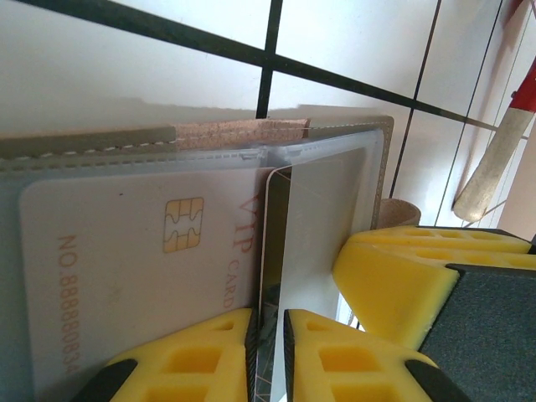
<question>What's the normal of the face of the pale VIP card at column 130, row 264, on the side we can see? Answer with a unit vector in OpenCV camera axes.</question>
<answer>(0.71, 0.27, -0.65)</answer>
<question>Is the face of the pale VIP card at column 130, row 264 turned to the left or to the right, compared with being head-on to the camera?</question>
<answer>To the right</answer>
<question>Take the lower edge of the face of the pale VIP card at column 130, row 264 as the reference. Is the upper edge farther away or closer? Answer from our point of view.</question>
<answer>Closer</answer>
